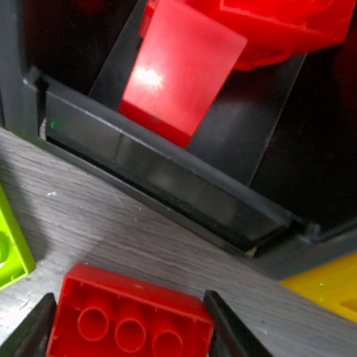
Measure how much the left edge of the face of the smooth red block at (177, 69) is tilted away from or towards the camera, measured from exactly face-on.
1 degree away
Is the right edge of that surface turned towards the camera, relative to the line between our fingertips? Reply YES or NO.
YES
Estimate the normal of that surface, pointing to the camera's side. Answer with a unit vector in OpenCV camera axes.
[0.00, 0.39, -0.92]
